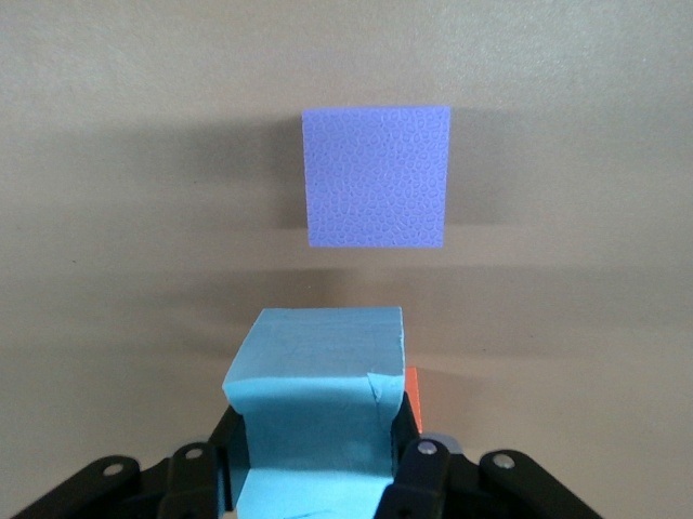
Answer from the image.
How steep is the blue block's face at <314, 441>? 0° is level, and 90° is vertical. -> 9 deg
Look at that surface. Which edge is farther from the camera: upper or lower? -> the lower edge
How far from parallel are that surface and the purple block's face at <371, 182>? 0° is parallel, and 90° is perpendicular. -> 9 deg
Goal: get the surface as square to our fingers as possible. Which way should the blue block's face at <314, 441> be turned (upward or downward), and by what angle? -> turn it upward by 5 deg
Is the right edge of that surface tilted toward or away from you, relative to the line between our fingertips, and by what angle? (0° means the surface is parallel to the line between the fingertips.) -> toward me by 3 deg
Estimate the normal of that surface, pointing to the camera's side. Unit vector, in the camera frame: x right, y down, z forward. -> [-0.05, 0.21, -0.98]
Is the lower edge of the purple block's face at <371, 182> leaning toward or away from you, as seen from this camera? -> away from me
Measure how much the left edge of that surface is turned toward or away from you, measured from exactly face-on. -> away from me by 3 deg
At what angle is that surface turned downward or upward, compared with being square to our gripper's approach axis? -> downward by 14 deg
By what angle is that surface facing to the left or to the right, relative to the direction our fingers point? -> to the left by 7 deg
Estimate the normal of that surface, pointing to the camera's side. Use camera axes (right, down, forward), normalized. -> [-0.11, 0.35, -0.93]
